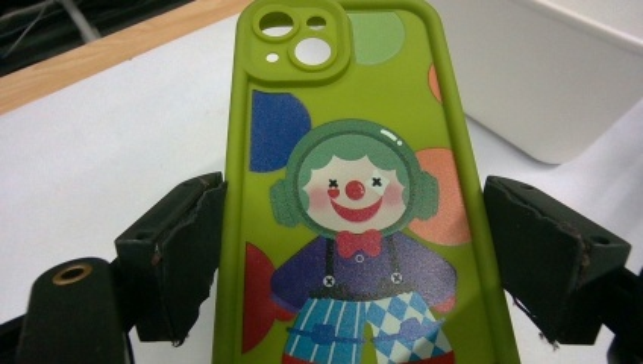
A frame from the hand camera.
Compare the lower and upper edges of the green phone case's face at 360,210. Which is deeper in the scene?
upper

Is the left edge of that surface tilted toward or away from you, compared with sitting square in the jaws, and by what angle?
1 deg toward

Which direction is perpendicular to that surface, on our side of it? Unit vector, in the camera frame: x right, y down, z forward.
[0.01, -0.35, -0.94]

